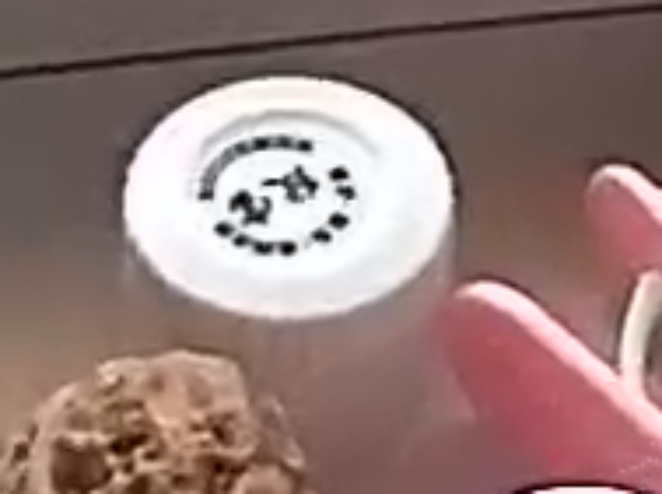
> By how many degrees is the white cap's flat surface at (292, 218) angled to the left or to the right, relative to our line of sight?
1° to the left.
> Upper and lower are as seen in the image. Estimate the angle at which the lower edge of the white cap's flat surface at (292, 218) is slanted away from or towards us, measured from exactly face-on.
40° towards us.
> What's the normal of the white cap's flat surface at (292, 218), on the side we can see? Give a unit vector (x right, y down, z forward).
x=0.00, y=-0.63, z=-0.78
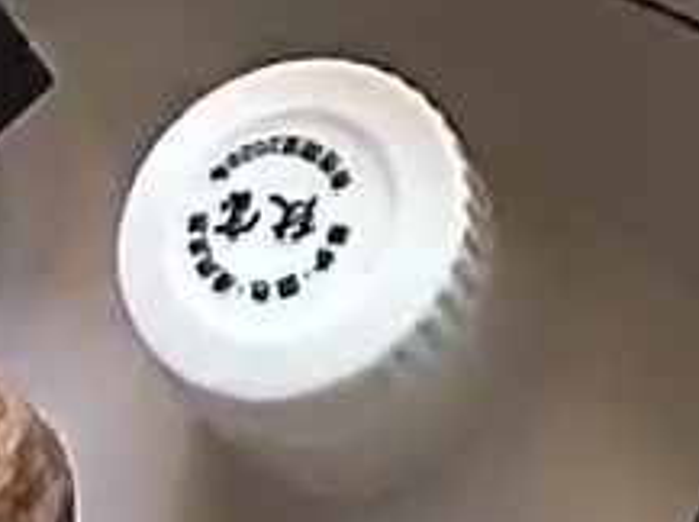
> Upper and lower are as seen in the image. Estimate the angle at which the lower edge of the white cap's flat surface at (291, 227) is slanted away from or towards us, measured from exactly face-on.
28° towards us.
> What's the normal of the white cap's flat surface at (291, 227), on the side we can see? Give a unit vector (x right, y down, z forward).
x=-0.33, y=-0.43, z=-0.84
